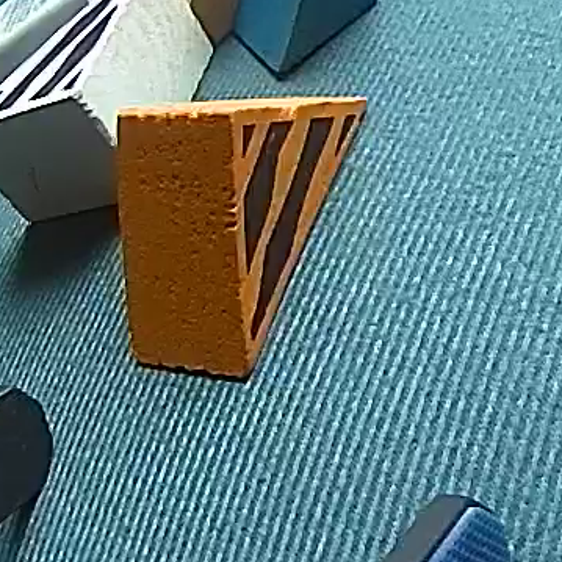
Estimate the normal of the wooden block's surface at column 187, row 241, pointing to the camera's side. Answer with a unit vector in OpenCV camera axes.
x=-0.60, y=0.19, z=-0.77

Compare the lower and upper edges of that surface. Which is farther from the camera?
Lower

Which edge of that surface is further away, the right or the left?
Left

